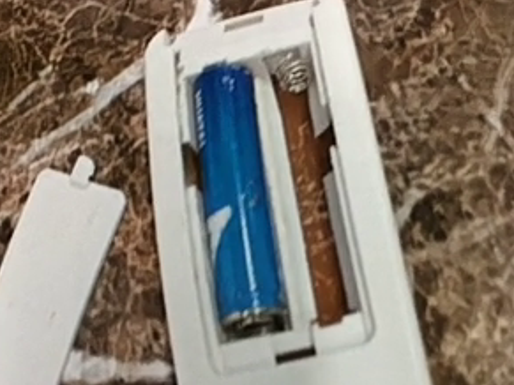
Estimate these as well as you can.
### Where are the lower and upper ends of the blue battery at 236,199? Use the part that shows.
258,332 and 220,65

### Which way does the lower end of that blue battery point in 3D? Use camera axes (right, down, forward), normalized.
(0.15, 0.89, -0.43)

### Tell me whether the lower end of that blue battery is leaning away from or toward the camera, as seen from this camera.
Toward the camera

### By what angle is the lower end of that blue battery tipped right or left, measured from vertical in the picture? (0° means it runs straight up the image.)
8° right

